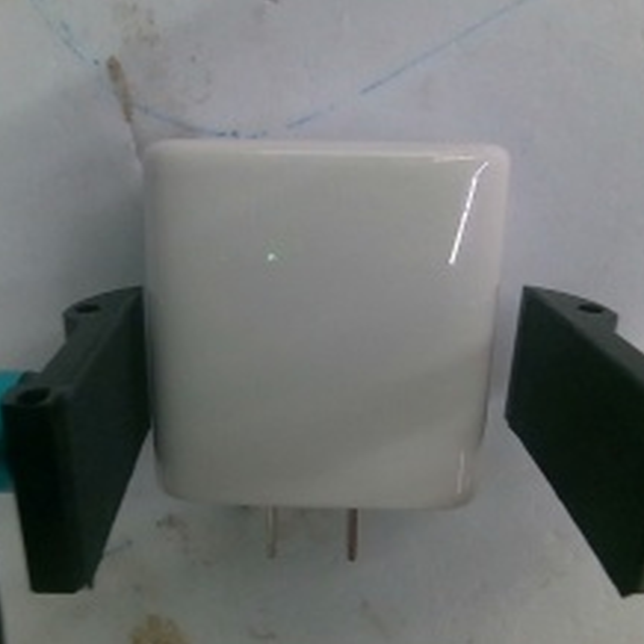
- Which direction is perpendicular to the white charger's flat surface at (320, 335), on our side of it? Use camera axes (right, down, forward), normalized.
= (0.00, 0.22, -0.98)
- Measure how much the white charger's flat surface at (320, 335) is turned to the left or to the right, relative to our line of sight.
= 0°.
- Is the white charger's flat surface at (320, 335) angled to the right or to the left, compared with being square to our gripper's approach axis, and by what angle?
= 4° to the left.
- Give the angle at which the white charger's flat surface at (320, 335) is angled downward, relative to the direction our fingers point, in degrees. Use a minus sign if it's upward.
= -4
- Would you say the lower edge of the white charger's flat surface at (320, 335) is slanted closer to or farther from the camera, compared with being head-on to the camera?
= Farther from the camera.
